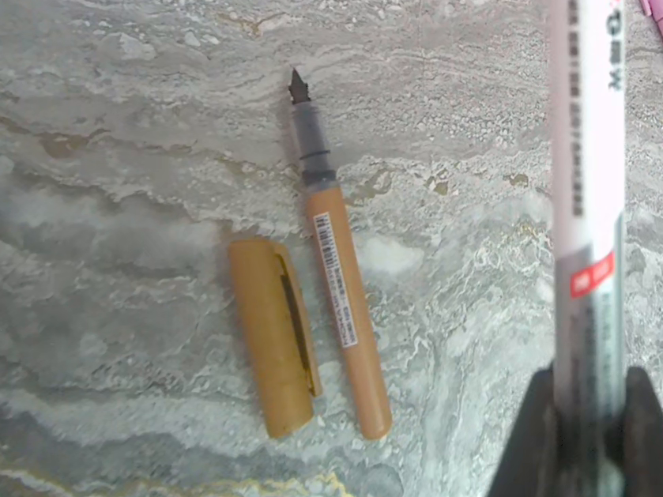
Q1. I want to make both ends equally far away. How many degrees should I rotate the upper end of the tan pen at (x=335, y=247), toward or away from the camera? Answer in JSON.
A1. {"turn": "toward", "degrees": 1}

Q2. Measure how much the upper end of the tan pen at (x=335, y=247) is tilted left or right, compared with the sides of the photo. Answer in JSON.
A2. {"direction": "left", "degrees": 13}

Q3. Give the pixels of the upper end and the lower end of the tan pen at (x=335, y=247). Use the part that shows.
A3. (x=295, y=70) and (x=379, y=438)

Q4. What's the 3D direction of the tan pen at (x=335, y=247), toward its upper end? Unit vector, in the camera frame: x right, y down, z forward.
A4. [-0.27, -0.96, 0.02]

